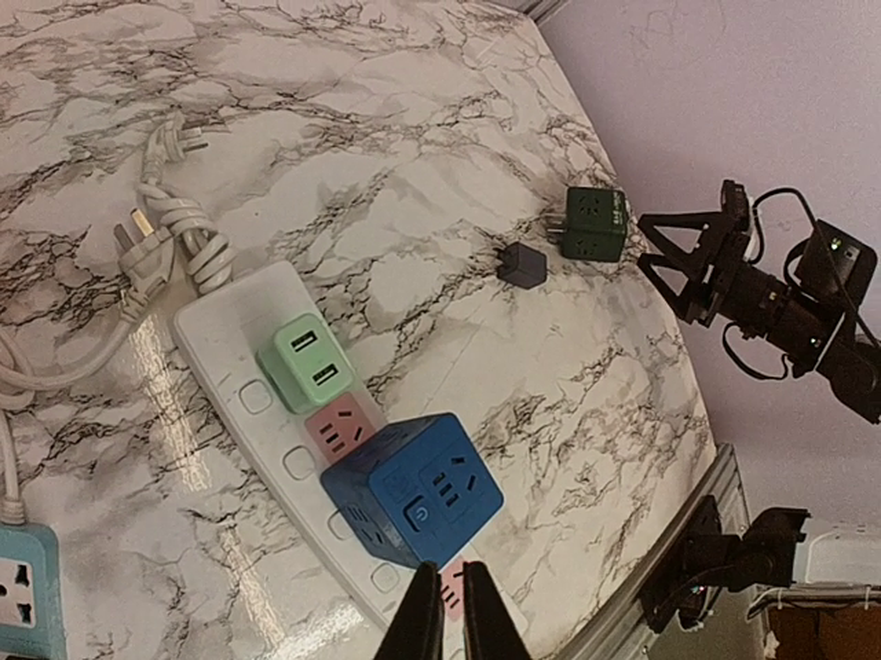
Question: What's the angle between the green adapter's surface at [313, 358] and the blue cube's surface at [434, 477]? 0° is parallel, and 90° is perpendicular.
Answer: 2 degrees

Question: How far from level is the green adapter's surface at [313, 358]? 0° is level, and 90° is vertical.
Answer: 1 degree

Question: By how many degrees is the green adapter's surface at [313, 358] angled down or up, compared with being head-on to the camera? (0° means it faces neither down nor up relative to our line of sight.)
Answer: up by 12 degrees

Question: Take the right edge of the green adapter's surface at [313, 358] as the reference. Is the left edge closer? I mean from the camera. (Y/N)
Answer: Y

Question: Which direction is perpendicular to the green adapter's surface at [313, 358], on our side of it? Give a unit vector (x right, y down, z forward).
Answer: (0.54, -0.25, -0.80)

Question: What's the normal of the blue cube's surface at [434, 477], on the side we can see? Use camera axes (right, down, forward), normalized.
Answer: (0.57, -0.27, -0.78)

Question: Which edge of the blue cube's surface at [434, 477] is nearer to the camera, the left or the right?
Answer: left

